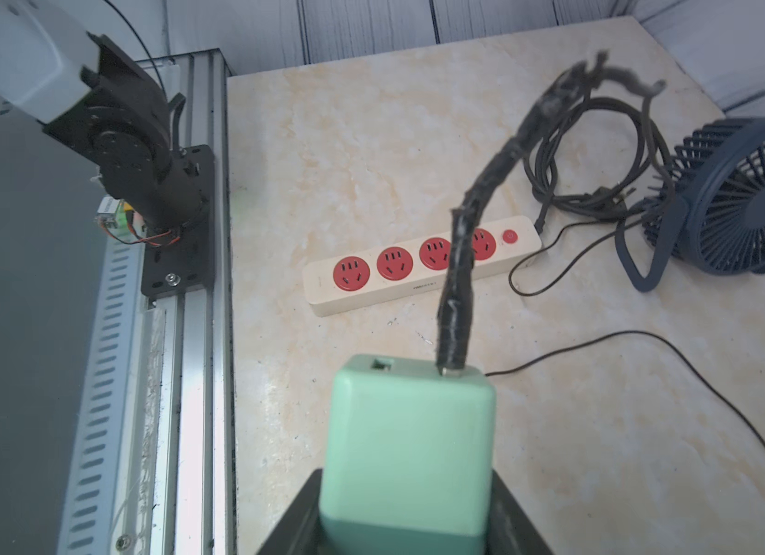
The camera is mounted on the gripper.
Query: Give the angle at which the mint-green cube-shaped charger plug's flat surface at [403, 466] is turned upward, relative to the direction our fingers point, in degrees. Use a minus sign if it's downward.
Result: 29
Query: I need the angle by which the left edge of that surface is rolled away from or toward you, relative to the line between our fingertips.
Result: 1° away.
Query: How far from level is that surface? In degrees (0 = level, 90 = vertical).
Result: 23°.
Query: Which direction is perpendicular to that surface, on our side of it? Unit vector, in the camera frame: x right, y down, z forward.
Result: x=-0.09, y=-0.10, z=-0.99
